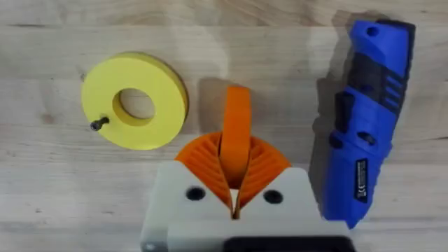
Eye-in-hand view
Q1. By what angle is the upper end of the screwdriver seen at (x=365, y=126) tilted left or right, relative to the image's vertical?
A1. Right by 13°

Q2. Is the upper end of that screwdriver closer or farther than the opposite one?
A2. Closer

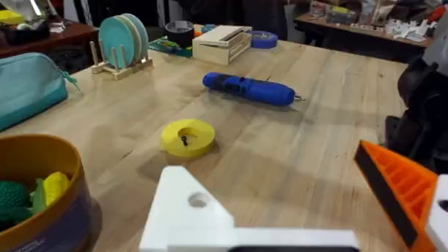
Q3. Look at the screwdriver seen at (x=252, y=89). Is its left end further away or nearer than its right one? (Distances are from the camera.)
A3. Further away

